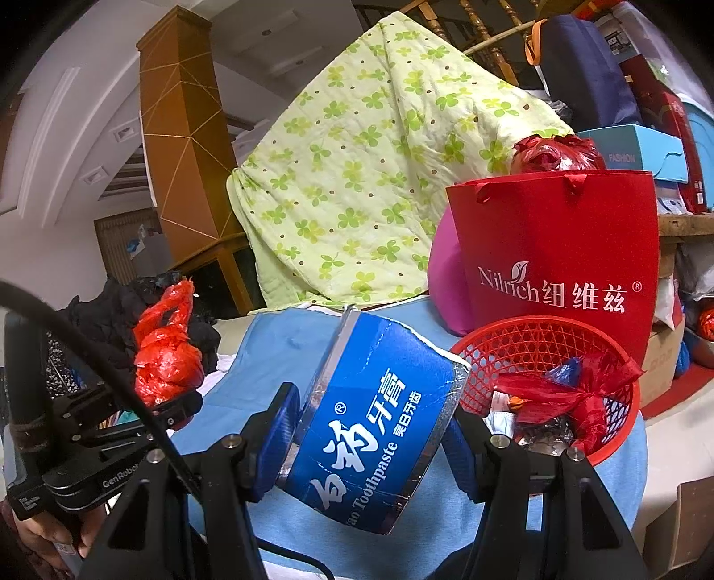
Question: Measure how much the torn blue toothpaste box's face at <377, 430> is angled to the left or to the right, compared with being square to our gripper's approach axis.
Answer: 9° to the left

